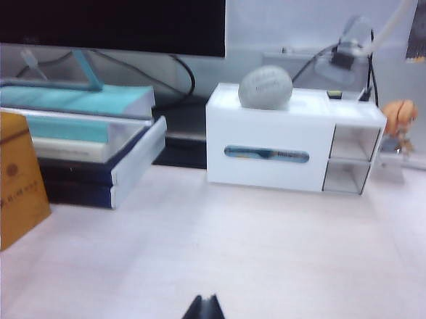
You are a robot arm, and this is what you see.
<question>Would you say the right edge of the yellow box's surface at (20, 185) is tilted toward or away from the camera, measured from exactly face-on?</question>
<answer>Away</answer>
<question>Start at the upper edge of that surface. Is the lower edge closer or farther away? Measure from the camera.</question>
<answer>Farther away</answer>
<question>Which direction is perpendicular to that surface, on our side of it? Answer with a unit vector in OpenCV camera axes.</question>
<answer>x=0.95, y=0.17, z=-0.26</answer>
